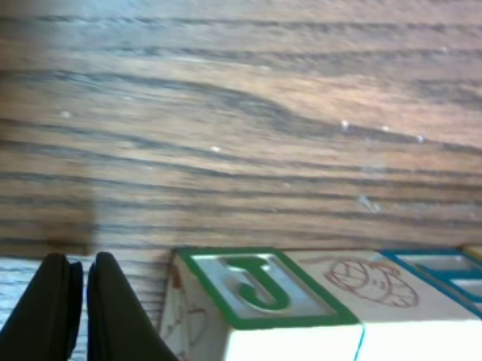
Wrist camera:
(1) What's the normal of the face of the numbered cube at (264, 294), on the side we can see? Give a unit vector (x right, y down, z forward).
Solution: x=0.21, y=-0.92, z=-0.32
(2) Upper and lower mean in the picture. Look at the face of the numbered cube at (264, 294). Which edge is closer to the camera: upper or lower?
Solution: The lower edge.
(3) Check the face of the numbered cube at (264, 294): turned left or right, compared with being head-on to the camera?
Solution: Right.
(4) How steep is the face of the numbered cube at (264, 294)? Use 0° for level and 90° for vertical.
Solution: 89 degrees.
